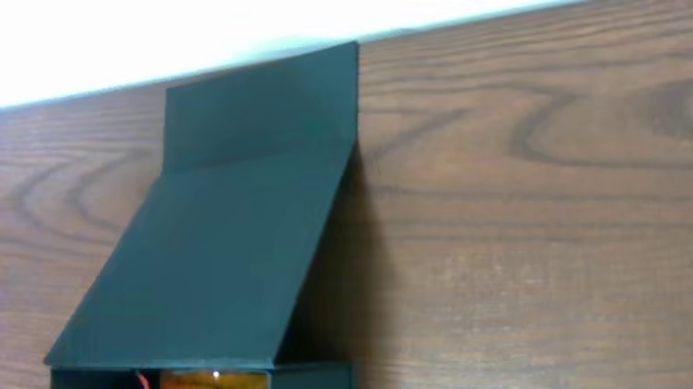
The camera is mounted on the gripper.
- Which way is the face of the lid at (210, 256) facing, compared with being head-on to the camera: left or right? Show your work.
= Normal (right, down, forward): [-0.50, -0.63, -0.59]
Result: Left
